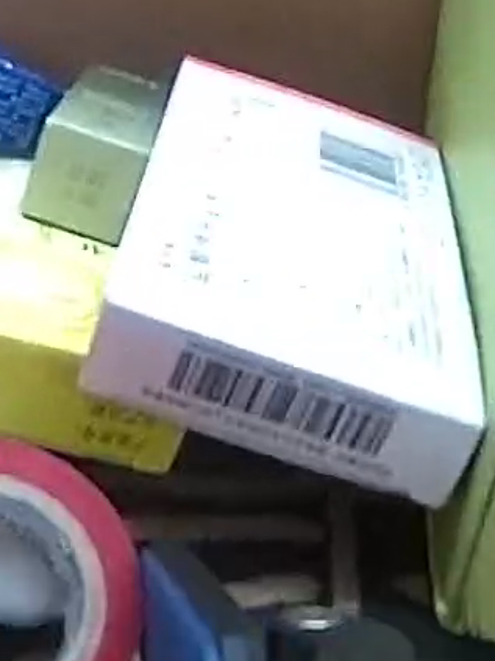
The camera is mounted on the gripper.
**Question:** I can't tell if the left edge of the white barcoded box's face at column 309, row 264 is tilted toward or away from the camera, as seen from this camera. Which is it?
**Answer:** toward

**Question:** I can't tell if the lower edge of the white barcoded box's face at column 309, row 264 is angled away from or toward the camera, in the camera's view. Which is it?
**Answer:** toward

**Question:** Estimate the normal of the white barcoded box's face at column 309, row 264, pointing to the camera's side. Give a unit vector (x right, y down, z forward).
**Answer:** x=0.26, y=-0.80, z=-0.53

